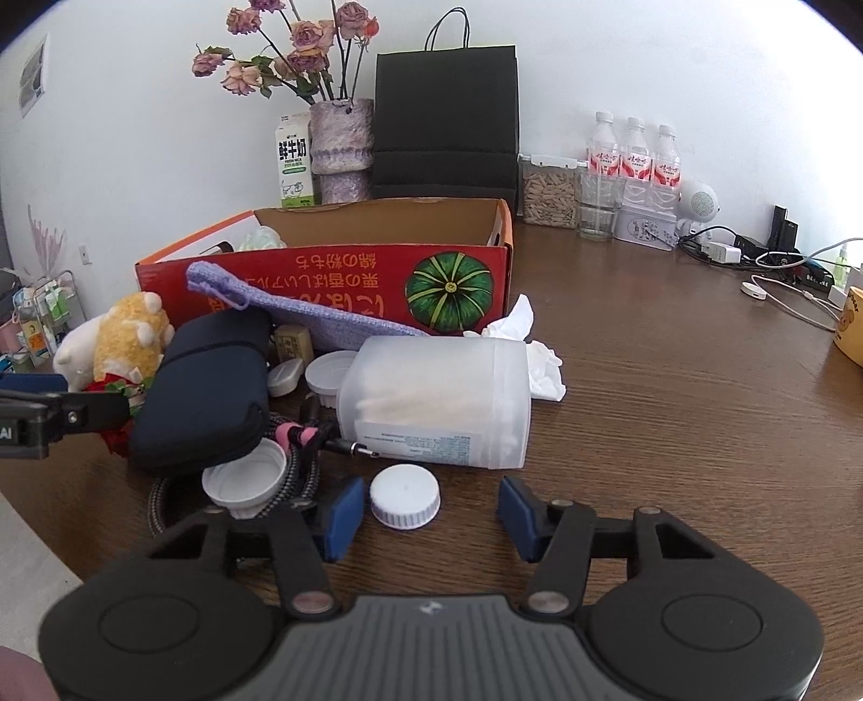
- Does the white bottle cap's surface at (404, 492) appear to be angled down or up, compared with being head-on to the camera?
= Up.
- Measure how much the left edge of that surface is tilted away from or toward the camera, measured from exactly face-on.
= 4 deg away.
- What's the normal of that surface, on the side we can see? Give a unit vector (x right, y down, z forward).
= [-0.01, -0.84, -0.54]
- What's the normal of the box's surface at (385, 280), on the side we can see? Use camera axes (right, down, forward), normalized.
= [-0.14, 0.52, -0.84]
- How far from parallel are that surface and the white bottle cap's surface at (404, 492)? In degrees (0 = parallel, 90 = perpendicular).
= 89 deg.
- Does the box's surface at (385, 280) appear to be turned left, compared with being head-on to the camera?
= Yes.
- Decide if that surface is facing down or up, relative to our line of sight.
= Down.
